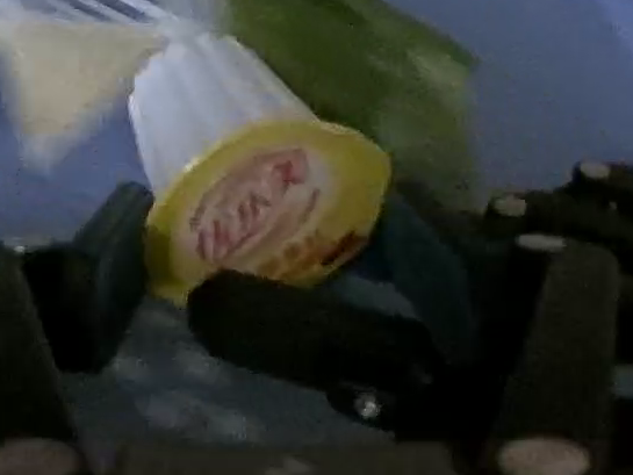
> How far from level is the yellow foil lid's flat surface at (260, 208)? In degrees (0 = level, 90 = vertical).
57°
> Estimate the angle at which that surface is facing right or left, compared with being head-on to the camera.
Right by 24°
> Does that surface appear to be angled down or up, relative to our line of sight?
Down
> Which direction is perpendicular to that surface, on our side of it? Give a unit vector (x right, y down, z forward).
[0.43, 0.44, -0.79]
